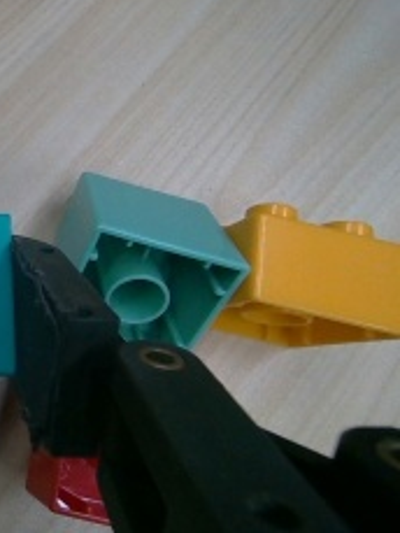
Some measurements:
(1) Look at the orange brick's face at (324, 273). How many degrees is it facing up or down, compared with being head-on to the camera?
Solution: 15 degrees up.
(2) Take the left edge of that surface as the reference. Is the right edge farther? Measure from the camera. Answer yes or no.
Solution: Yes.
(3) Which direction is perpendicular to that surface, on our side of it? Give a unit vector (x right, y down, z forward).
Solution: (0.51, -0.21, -0.84)
